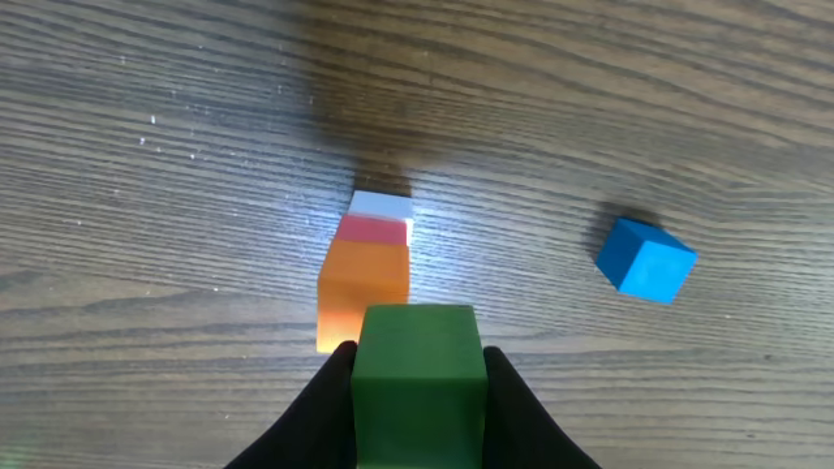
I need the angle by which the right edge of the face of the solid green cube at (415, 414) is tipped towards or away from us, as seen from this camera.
0°.
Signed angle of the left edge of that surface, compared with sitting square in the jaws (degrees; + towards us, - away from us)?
5
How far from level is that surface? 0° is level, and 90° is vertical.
8°.
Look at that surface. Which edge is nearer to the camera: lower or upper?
Upper.
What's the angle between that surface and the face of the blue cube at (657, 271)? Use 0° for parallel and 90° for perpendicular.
6°.
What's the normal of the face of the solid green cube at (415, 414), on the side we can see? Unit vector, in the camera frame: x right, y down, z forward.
[0.01, 0.26, -0.97]
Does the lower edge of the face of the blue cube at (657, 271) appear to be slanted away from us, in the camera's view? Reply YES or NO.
YES
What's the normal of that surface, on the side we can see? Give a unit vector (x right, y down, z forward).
[-0.01, 0.36, -0.93]
